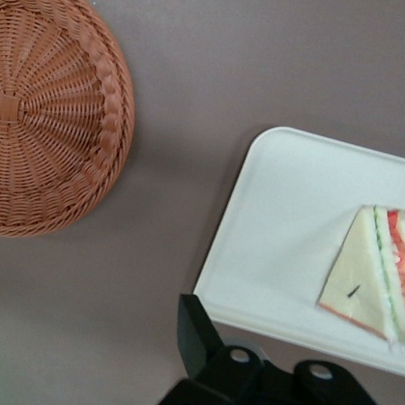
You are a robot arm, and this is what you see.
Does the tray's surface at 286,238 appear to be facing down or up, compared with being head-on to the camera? Down
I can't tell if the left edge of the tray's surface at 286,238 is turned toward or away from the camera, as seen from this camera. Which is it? Toward
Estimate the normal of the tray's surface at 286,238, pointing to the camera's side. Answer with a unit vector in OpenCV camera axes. [0.12, 0.36, -0.93]
